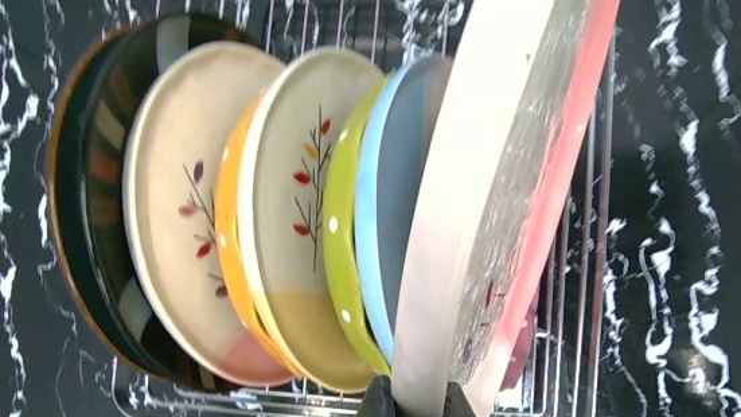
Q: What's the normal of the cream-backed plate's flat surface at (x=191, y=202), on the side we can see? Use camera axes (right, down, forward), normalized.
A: (0.78, -0.06, -0.62)
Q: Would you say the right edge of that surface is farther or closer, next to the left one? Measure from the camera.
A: Farther.
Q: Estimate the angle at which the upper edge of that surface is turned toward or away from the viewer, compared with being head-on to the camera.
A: Away from the viewer by 6°.
